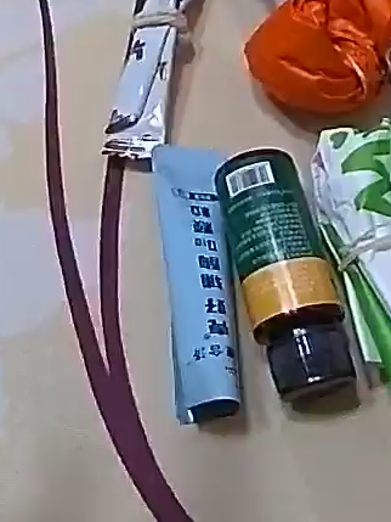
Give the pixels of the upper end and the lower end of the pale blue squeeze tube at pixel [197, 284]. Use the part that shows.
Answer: [182, 144] and [214, 422]
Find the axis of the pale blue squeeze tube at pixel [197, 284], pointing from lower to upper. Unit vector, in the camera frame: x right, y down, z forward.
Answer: (-0.09, -0.84, 0.53)
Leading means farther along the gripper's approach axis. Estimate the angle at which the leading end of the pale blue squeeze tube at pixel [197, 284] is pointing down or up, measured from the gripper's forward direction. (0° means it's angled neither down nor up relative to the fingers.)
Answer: 9 degrees up.
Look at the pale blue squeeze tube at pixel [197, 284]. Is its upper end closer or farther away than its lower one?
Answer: Farther away.
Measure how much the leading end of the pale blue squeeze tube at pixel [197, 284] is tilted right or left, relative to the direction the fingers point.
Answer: 4 degrees left.
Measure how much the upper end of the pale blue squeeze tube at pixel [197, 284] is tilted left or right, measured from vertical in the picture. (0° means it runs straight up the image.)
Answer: 7 degrees left.
